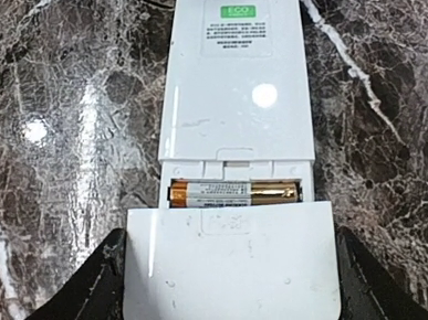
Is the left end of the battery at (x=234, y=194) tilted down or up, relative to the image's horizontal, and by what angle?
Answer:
Down by 1 degree.
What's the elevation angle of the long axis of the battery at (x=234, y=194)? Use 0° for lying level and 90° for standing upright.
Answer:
1 degree.
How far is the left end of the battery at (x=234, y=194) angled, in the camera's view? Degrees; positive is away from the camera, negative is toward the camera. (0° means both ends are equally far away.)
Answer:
0
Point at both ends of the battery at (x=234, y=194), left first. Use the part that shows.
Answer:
(x=168, y=194) and (x=299, y=191)
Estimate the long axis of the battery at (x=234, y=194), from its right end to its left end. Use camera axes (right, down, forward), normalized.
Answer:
[-1.00, 0.01, 0.04]
